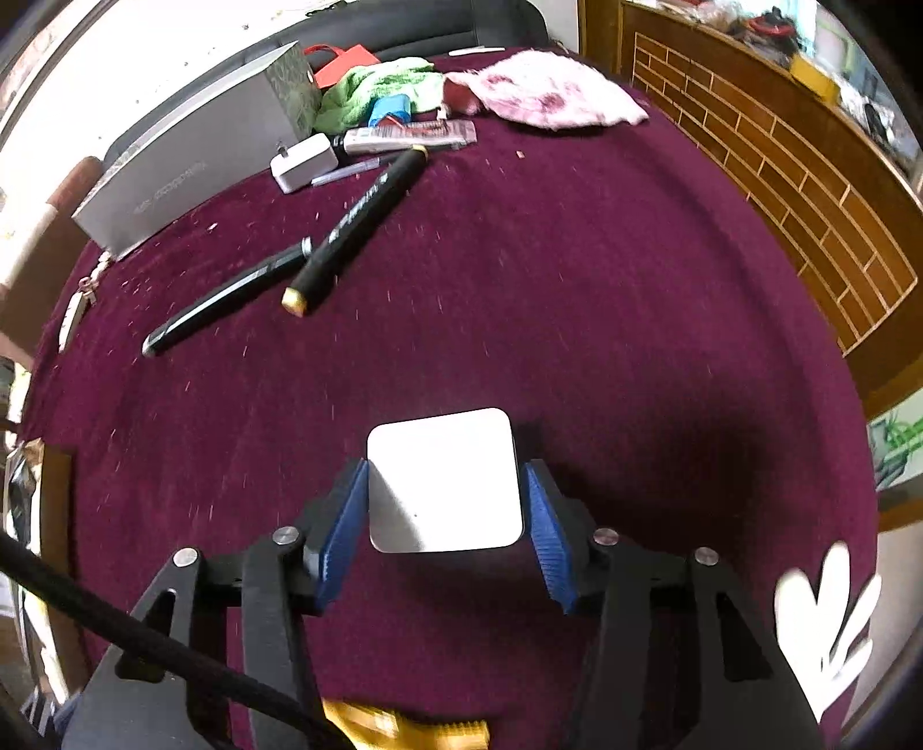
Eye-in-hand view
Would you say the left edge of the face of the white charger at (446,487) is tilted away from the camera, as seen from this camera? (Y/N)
Y
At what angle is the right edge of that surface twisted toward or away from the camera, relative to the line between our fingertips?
Toward by 13°
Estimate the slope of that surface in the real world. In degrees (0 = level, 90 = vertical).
5°
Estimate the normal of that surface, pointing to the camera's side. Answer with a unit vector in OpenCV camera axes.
x=-0.18, y=-0.34, z=-0.92
